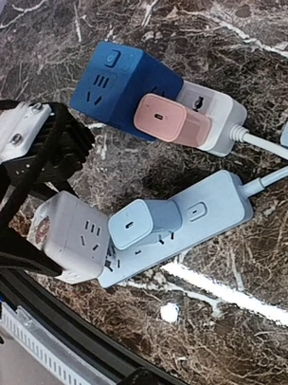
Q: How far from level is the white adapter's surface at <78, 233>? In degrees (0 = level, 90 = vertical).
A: 84°
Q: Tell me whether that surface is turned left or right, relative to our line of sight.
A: Right
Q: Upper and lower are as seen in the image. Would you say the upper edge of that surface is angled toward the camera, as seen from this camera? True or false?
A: False
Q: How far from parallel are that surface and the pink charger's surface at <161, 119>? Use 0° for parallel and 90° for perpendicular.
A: 83°
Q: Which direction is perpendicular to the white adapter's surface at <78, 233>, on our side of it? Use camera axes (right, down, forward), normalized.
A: (0.70, -0.28, -0.66)
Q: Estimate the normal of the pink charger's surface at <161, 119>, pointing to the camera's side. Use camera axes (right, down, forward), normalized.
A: (-0.58, 0.04, -0.82)
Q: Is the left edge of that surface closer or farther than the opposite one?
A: Farther
